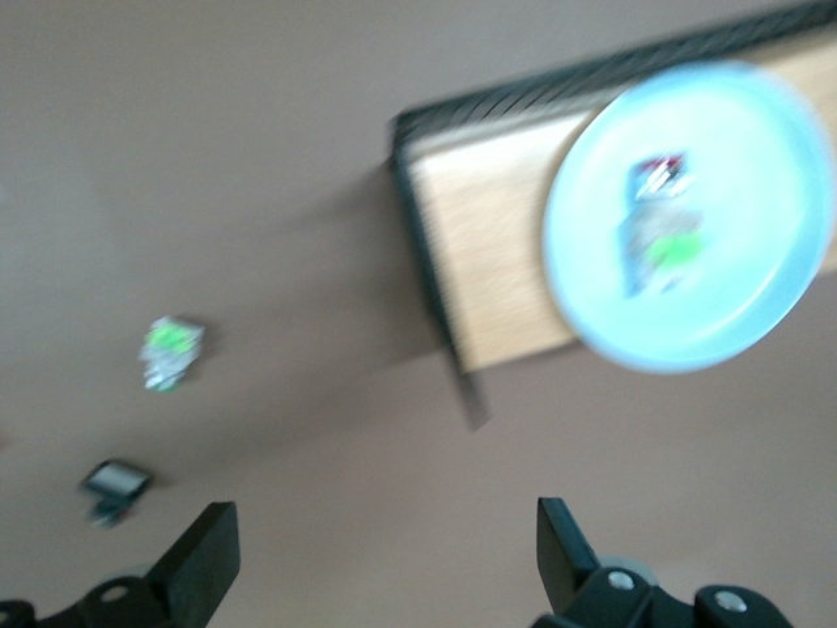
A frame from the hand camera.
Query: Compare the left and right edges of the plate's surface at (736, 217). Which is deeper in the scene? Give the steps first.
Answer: Normal (right, down, forward): x=0.10, y=0.22, z=-0.97
Result: Right
